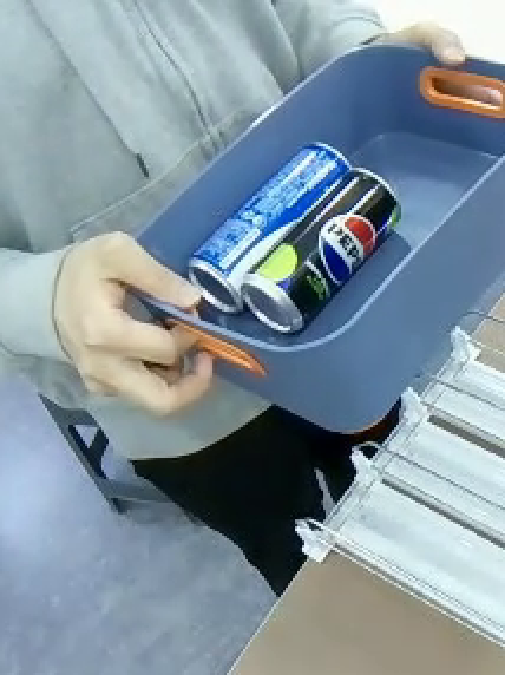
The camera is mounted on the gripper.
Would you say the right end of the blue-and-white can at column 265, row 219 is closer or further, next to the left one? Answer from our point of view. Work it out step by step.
Ends: right column 338, row 152; left column 195, row 290
Axis, left to right (right, down, forward): (0.64, -0.71, 0.30)
Result: further
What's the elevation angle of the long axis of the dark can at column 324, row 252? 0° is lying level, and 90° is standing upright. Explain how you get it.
Ends: upper column 390, row 187; lower column 259, row 319
Axis, lower to upper (right, down, forward): (0.63, -0.69, 0.35)
Up: (-0.35, -0.62, -0.70)
Result: 2°
